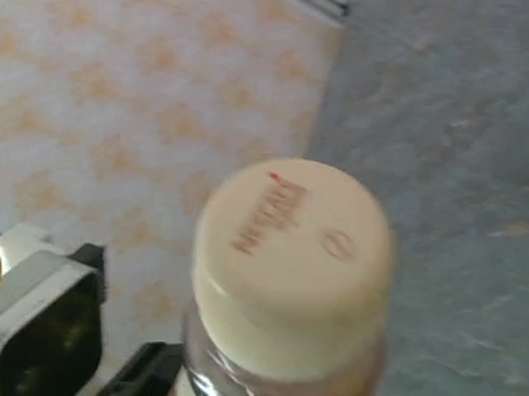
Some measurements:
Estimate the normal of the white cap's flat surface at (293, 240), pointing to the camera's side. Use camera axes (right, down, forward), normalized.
(-0.02, -0.54, -0.84)

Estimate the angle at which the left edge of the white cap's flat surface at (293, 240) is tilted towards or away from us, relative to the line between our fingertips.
1° towards

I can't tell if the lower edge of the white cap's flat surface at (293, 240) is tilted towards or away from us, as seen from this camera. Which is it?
Towards

